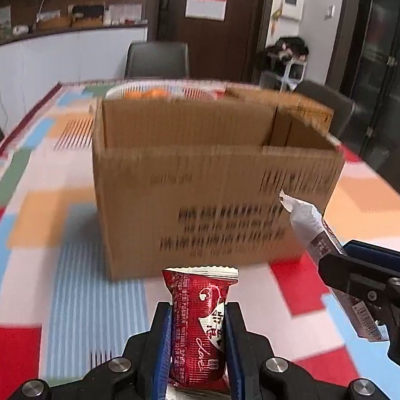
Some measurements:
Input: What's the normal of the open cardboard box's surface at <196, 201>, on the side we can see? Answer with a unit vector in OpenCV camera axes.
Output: x=0.24, y=0.60, z=-0.76
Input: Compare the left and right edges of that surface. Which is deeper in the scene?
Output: the right edge
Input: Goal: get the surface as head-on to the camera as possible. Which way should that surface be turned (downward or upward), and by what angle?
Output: turn it 39 degrees upward
